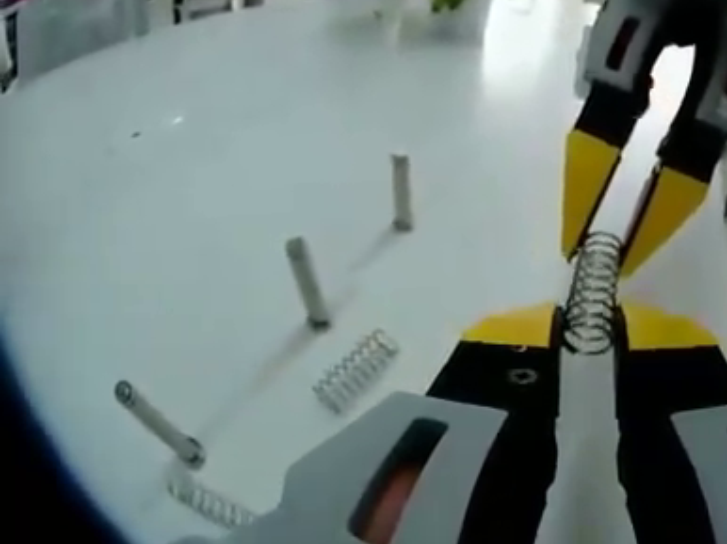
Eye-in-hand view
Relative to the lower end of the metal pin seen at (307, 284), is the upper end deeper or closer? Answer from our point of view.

Closer.

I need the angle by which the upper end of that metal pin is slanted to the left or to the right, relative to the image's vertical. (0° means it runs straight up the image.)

19° to the left.

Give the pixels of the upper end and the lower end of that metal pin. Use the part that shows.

(293, 238) and (324, 329)

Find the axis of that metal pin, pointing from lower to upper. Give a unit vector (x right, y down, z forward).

[-0.11, -0.70, -0.71]

